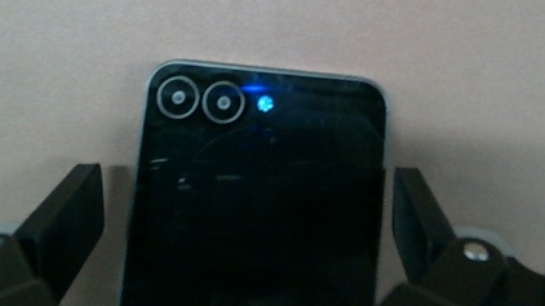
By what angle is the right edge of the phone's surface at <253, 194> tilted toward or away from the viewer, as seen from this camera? 2 degrees toward
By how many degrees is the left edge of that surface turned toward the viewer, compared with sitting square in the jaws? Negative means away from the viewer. 2
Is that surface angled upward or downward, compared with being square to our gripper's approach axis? up
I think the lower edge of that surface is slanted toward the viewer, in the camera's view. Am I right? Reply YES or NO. NO
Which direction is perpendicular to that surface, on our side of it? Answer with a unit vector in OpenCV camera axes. [0.01, 0.17, -0.98]
